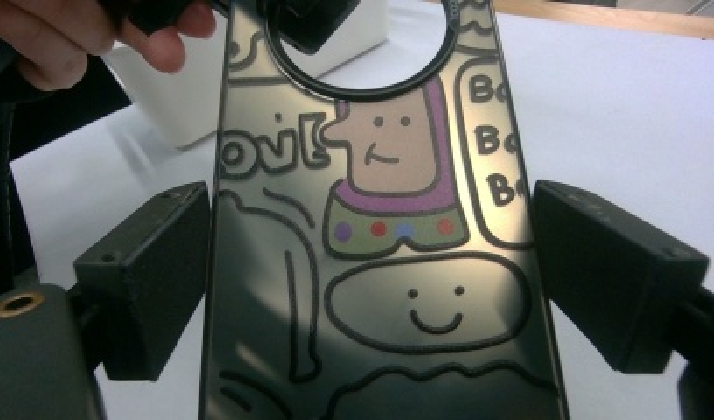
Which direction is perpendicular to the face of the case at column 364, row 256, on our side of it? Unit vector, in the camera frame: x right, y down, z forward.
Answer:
x=-0.01, y=-0.36, z=-0.93
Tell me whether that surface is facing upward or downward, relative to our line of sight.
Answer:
up
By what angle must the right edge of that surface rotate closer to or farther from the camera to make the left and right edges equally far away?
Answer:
turn it closer to the camera by 1°
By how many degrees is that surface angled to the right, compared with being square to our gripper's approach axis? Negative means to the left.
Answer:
-4
